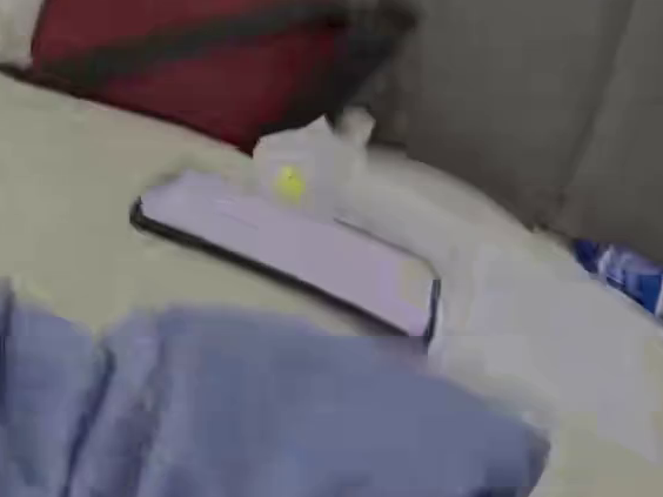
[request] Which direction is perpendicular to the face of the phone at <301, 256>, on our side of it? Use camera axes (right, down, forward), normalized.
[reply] (0.36, -0.85, -0.39)
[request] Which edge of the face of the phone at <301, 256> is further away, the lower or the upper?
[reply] Upper.
